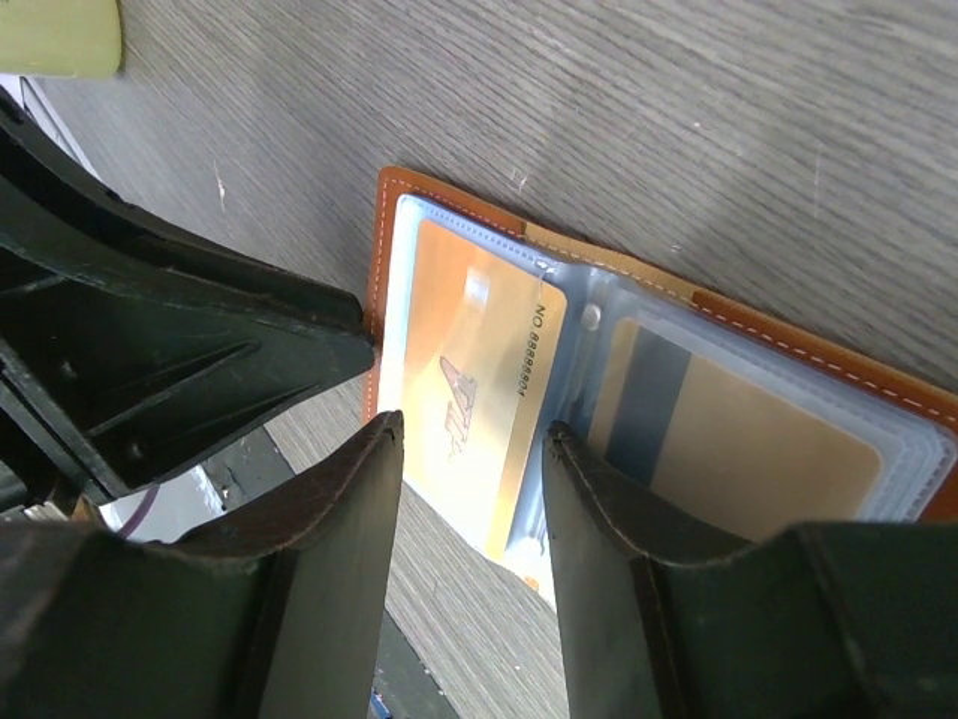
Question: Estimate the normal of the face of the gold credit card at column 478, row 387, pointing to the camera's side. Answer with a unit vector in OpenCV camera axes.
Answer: x=-0.70, y=0.25, z=-0.66

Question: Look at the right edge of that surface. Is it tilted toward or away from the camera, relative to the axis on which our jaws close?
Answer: Toward the camera

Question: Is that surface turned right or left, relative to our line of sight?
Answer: Left

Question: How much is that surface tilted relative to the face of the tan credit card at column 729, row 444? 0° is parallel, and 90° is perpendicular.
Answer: 1 degree

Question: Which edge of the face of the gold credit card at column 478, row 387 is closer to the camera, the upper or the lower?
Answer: The upper edge

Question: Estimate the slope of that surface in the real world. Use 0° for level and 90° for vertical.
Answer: 1 degree

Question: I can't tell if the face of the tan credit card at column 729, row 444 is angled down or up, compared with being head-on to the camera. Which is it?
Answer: Down

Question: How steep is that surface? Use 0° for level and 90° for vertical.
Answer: 0 degrees

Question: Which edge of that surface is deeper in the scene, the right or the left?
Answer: The left edge

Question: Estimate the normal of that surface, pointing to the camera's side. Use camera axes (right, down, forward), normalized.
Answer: x=-0.71, y=0.25, z=-0.66

